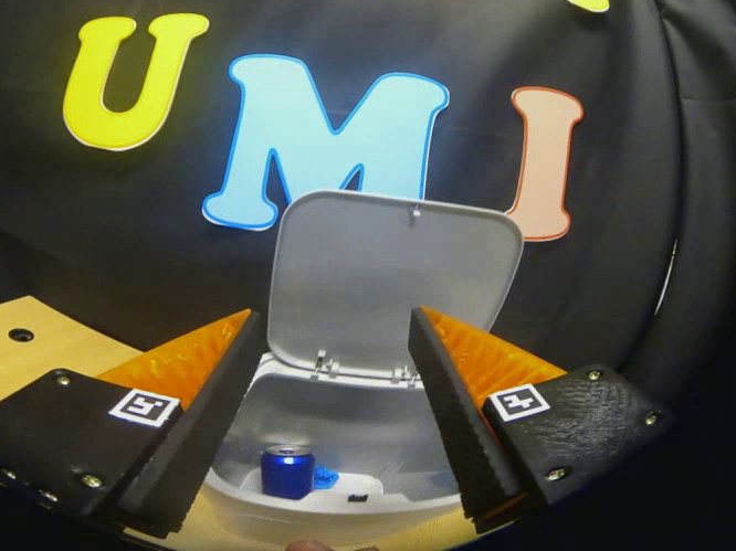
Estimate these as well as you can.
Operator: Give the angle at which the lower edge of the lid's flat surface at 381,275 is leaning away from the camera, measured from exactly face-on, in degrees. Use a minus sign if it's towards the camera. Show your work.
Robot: Normal (right, down, forward): x=0.01, y=0.43, z=-0.90
Result: 26
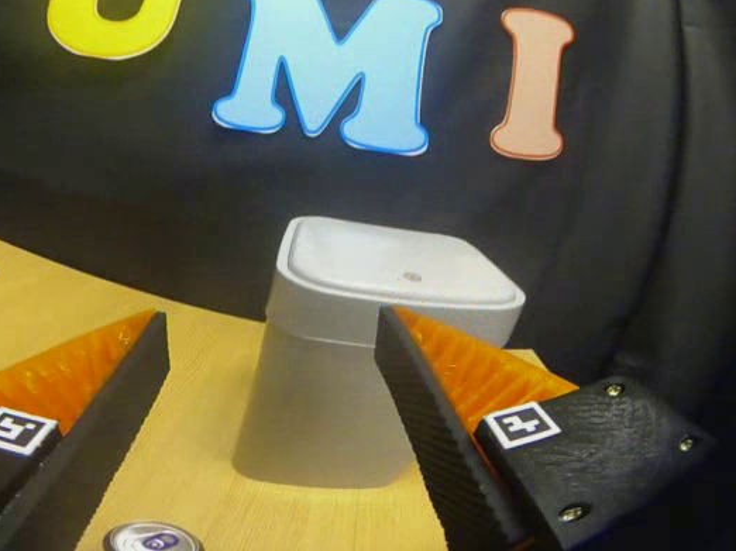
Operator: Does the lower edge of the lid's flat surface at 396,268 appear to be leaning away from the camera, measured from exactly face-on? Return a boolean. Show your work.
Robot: Normal (right, down, forward): x=0.23, y=-0.90, z=-0.37
Result: False
